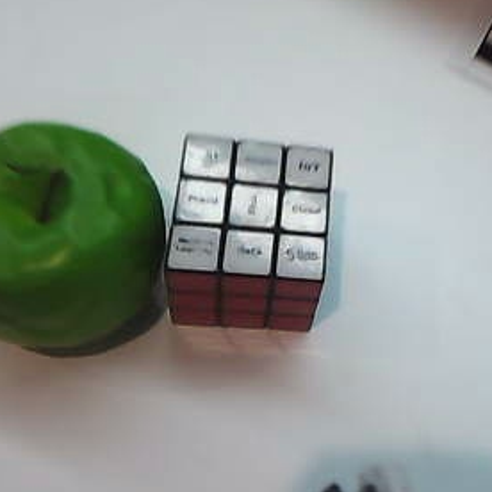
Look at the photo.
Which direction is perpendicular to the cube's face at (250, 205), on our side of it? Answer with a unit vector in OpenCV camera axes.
x=0.03, y=-0.38, z=-0.92
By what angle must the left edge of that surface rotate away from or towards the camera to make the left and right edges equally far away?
turn it away from the camera by 2°
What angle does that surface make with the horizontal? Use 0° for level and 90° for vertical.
1°
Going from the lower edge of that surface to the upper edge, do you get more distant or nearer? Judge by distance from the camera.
more distant
